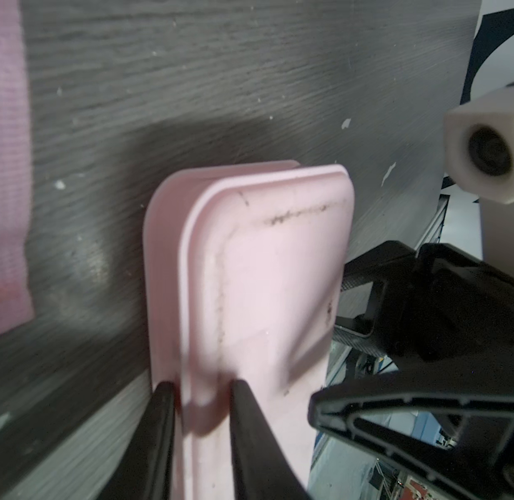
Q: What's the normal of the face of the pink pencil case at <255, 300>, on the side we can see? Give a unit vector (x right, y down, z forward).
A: (0.75, 0.24, -0.61)
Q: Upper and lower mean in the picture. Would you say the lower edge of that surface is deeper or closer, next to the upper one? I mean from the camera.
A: deeper
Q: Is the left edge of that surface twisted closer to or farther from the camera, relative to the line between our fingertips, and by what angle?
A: 37° closer to the camera
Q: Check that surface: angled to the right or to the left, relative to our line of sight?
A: to the right
